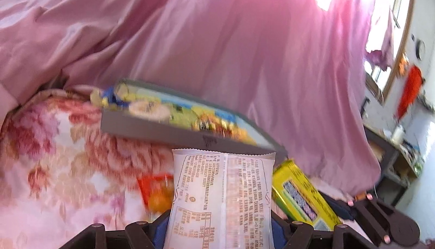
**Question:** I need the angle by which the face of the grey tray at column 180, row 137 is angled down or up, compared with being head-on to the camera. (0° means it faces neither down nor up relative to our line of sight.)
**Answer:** 28 degrees down

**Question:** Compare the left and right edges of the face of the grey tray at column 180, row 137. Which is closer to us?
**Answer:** Left

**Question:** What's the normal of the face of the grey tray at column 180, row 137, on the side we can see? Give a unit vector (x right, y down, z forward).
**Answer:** x=0.31, y=0.41, z=-0.86

